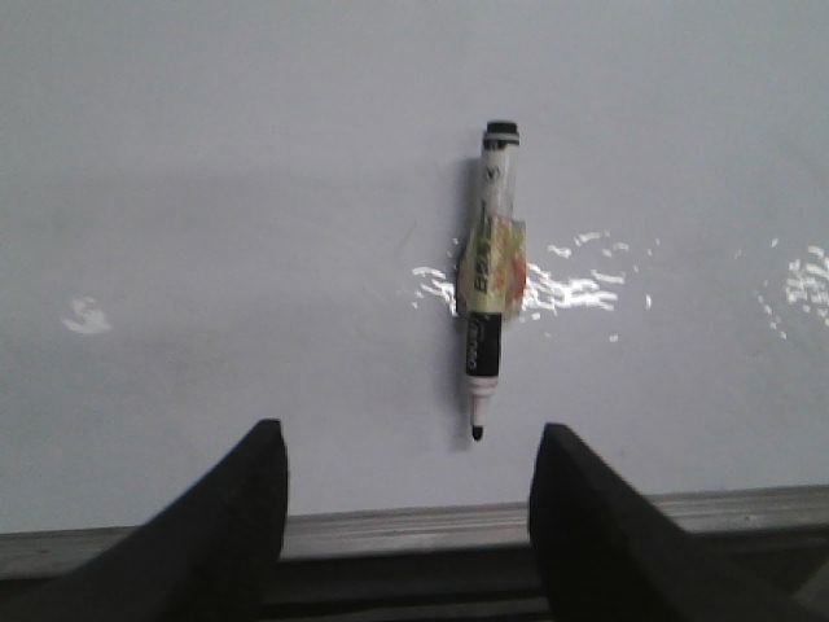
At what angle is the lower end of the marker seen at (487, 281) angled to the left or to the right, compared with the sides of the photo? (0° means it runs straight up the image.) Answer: 3 degrees to the left
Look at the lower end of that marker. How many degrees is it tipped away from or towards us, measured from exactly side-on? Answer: 6 degrees away from us
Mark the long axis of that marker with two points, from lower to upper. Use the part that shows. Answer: (478, 440) and (497, 120)
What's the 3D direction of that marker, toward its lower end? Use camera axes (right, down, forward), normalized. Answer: x=-0.05, y=0.99, z=0.15
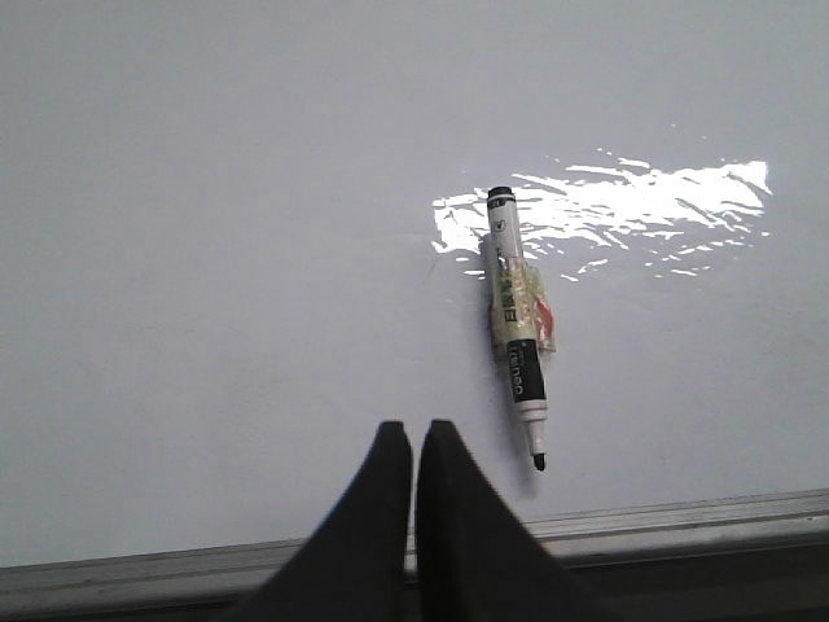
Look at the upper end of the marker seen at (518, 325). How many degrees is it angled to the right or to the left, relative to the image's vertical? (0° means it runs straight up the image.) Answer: 9 degrees to the left
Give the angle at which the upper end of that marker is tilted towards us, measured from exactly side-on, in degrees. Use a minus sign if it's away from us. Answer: -13
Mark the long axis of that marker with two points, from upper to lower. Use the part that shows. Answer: (497, 187) and (541, 469)
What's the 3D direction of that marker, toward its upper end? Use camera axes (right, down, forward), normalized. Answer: x=-0.10, y=-0.96, z=0.25
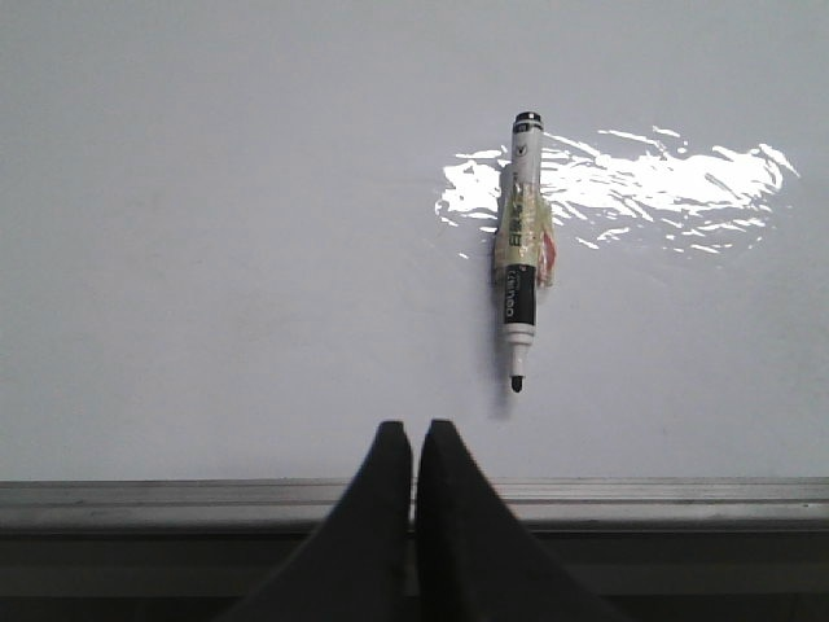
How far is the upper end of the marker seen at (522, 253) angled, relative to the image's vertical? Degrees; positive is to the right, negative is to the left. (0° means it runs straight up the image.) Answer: 3
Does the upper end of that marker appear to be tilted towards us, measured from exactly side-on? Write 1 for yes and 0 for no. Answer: 0
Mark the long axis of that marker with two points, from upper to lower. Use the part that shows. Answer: (528, 112) and (516, 391)
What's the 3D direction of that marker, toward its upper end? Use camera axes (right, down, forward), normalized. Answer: x=0.09, y=-0.97, z=0.23
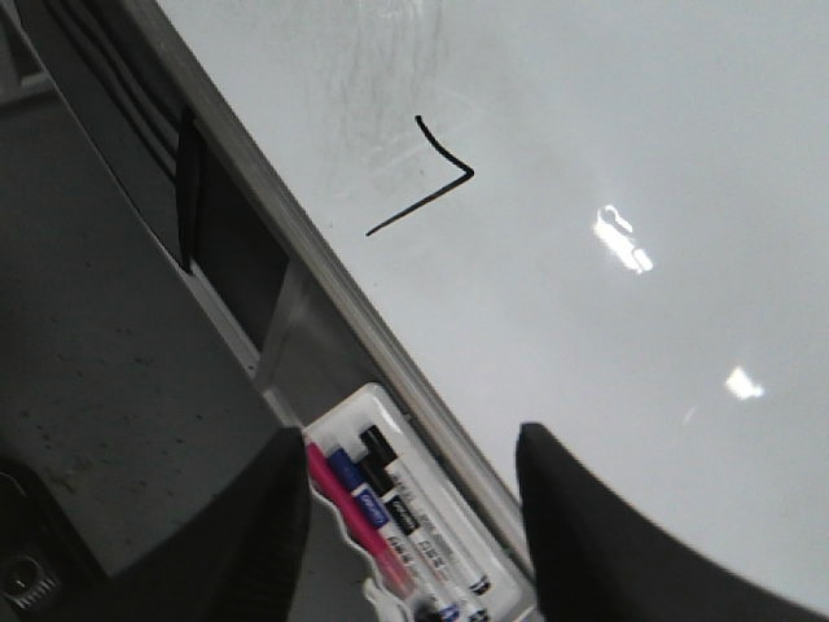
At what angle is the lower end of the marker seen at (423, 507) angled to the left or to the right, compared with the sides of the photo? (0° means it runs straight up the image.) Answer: 36 degrees to the right
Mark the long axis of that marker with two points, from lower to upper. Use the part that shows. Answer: (484, 593) and (366, 429)
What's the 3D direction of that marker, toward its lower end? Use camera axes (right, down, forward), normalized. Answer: x=0.61, y=0.78, z=-0.14
